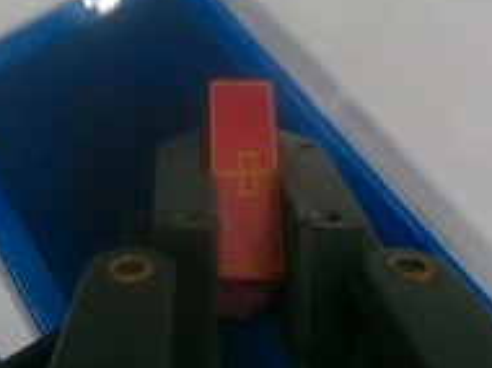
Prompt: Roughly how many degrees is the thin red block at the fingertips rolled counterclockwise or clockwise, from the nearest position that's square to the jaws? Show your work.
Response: Ends: upper (238, 80); lower (255, 314)
Axis, lower to upper (right, down, forward): [-0.06, -0.94, 0.35]
Fingers: [-0.10, -0.37, 0.92]
Result: 2° counterclockwise

